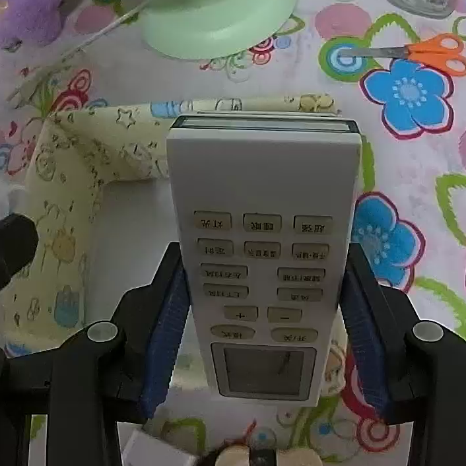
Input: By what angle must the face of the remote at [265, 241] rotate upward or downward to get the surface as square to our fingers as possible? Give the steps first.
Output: Normal (right, down, forward): x=-0.12, y=0.54, z=-0.83
Fingers: x=0.07, y=-0.44, z=0.89
Result: turn it 6 deg up
